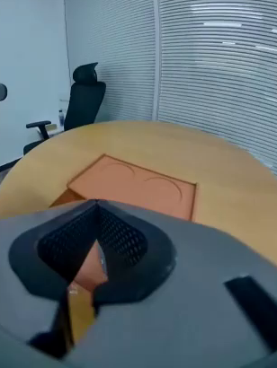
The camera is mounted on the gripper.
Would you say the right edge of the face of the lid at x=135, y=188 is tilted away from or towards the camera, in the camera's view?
Away

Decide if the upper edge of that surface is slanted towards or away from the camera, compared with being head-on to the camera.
Away

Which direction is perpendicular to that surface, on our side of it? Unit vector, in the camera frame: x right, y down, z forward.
x=0.12, y=-0.69, z=-0.72

